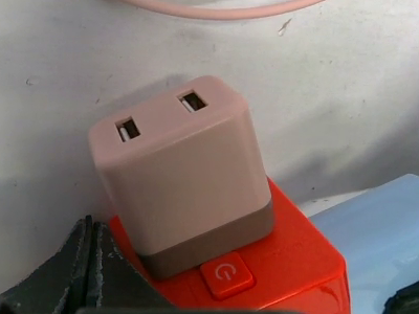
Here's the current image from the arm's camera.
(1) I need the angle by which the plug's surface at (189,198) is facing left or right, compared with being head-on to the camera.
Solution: Right by 19 degrees
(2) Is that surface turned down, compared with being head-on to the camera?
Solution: Yes
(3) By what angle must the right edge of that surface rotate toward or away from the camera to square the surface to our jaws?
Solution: Turn it toward the camera by 8 degrees
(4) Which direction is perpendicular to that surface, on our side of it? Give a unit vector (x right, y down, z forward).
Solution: [0.34, 0.37, -0.86]
